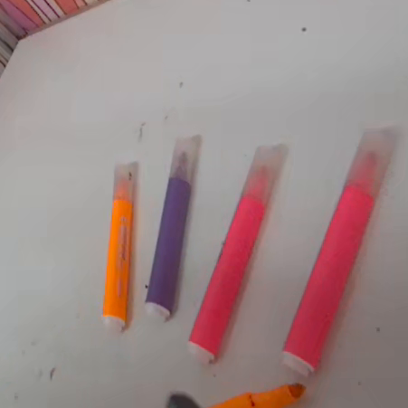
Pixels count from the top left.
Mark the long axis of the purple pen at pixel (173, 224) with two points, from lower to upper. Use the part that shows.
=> (158, 318) and (188, 134)
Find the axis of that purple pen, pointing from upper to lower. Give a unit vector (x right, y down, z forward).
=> (-0.14, 0.82, -0.56)
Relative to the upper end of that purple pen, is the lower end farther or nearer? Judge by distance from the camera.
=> nearer
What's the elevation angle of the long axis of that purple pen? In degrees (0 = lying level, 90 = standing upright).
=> 0°
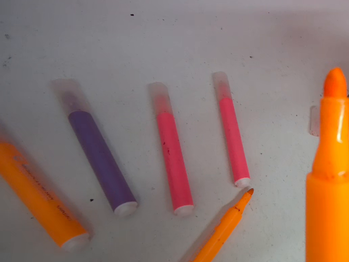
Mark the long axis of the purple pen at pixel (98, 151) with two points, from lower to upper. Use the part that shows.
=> (129, 214) and (62, 79)
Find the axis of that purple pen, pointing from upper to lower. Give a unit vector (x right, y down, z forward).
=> (0.38, 0.74, -0.56)
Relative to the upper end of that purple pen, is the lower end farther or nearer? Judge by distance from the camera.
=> nearer
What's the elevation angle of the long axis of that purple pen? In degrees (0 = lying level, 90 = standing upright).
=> 3°
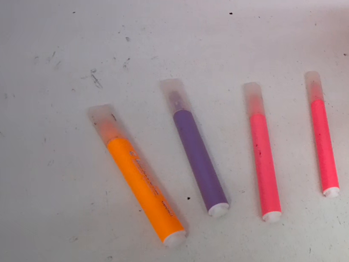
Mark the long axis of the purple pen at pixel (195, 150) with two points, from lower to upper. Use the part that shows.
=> (221, 216) and (168, 79)
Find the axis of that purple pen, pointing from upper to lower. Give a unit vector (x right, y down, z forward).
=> (0.23, 0.76, -0.60)
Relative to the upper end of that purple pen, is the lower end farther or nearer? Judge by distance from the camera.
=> nearer
